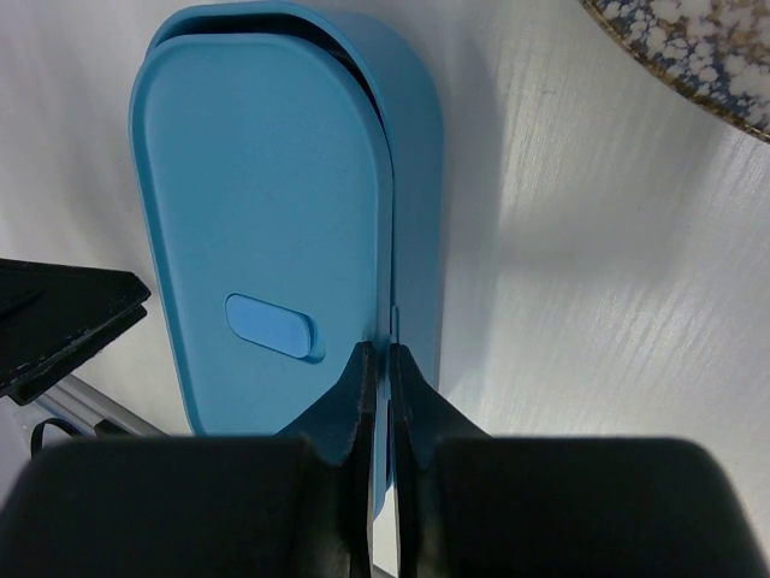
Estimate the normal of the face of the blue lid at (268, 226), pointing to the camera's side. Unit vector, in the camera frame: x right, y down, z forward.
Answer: [-0.49, 0.37, -0.79]
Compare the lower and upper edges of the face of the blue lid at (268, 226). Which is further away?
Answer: Lower.
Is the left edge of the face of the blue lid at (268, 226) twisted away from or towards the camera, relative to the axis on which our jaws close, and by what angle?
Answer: Away by 29°.
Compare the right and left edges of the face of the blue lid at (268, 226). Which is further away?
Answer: Left.
